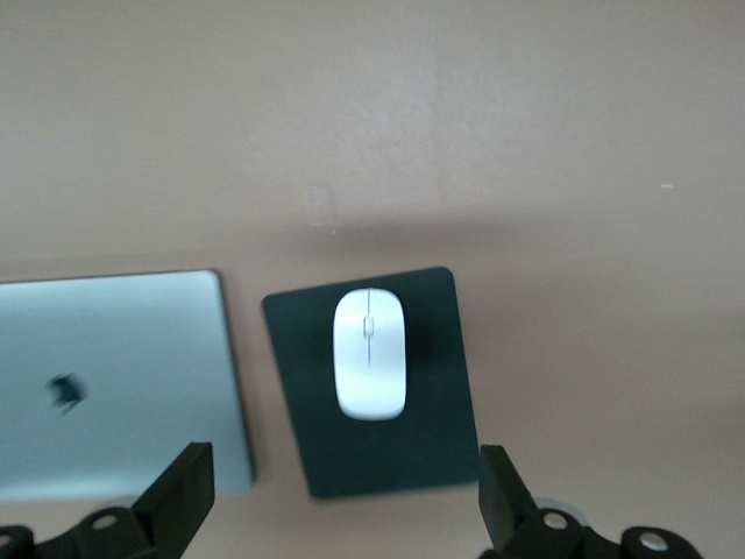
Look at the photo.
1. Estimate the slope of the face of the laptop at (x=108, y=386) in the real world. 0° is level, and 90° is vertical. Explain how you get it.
Normal (right, down, forward): [-0.07, 0.24, -0.97]
Up: [-0.07, 0.23, -0.97]
Result: 0 degrees
